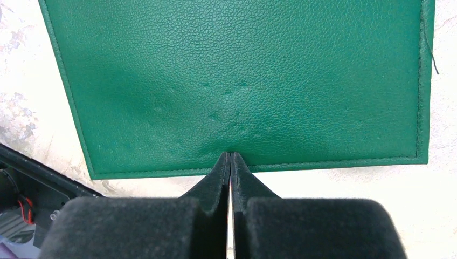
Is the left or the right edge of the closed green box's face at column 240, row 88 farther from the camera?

Left

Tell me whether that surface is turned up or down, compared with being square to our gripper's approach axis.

Up

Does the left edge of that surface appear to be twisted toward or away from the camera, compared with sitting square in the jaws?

Away

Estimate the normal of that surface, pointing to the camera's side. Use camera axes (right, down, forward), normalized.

[-0.20, 0.23, -0.95]

